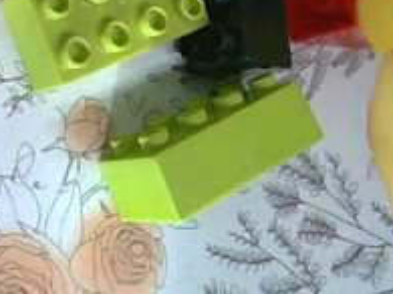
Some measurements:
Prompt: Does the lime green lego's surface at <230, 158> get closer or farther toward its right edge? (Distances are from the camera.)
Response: farther

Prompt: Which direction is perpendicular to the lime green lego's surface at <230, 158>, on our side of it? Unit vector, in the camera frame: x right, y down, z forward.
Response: (0.59, -0.10, -0.80)

